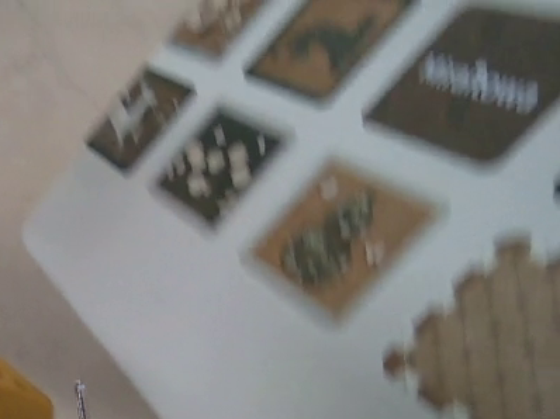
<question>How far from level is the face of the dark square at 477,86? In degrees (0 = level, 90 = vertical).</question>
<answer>1 degree</answer>
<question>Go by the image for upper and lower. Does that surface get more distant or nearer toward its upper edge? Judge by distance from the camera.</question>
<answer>more distant</answer>
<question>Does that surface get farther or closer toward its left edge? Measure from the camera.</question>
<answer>farther</answer>
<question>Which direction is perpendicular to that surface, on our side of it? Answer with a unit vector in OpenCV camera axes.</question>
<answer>(-0.38, -0.50, -0.78)</answer>
